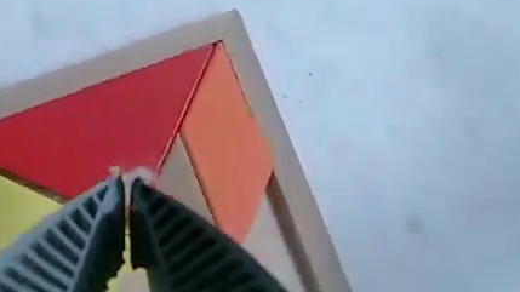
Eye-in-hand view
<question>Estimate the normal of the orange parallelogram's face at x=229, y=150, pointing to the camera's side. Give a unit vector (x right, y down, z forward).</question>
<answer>[0.33, -0.02, -0.94]</answer>
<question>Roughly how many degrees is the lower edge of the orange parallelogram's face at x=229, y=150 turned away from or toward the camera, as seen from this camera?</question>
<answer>1 deg toward</answer>
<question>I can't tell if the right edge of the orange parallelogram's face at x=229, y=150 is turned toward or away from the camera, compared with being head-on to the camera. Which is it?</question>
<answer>away</answer>
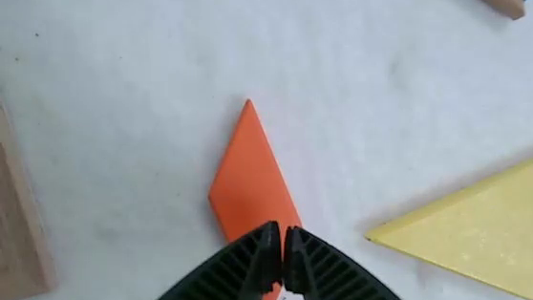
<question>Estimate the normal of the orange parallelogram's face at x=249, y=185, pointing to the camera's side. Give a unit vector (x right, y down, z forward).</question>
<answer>[-0.02, 0.05, -1.00]</answer>
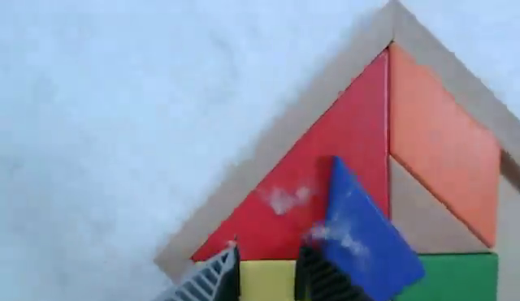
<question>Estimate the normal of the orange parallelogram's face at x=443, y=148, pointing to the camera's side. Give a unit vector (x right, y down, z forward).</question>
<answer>[-0.03, 0.09, -1.00]</answer>
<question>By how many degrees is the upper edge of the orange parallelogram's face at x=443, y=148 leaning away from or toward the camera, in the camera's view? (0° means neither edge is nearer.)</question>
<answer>6 deg toward</answer>
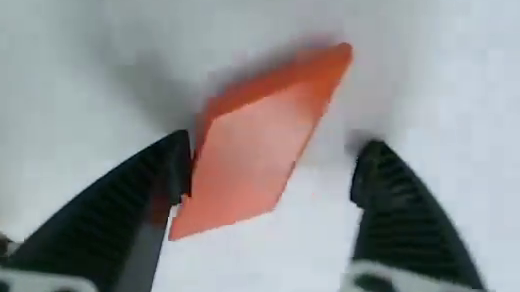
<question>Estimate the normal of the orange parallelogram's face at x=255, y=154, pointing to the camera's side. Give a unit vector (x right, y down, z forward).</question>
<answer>[0.07, 0.64, -0.76]</answer>
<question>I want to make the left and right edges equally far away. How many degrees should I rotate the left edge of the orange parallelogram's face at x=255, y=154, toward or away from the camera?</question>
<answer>turn it 5 deg away from the camera</answer>
